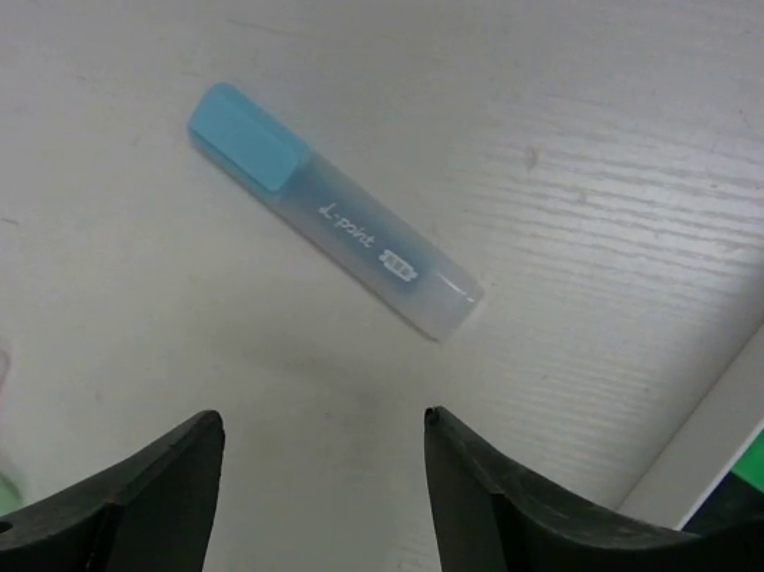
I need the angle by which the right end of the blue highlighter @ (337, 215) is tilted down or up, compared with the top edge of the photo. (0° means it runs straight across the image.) 39° down.
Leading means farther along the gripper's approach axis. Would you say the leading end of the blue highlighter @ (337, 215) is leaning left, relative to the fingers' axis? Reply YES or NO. YES
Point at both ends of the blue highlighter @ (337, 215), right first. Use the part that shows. (465, 320) and (198, 103)
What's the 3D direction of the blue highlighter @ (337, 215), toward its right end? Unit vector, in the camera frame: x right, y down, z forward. x=0.78, y=0.63, z=0.01
